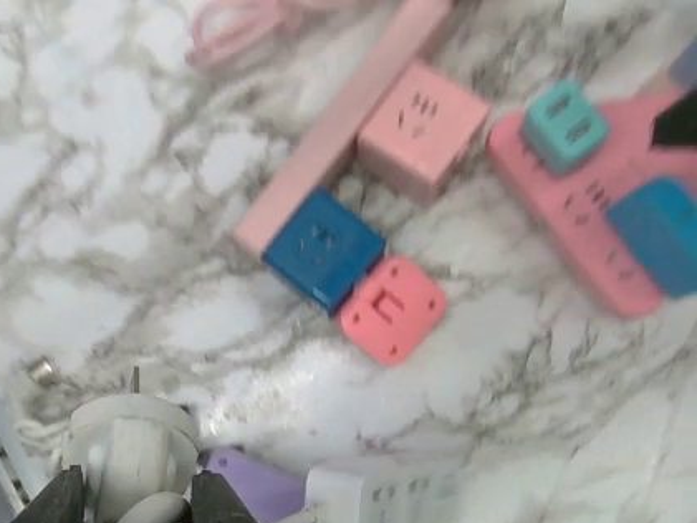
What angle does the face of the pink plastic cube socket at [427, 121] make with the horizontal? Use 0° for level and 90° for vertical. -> 1 deg
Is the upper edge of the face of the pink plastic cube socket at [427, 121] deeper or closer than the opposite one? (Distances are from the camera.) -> Deeper
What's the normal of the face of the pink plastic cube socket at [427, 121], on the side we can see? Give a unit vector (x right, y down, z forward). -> [-0.04, -0.21, -0.98]
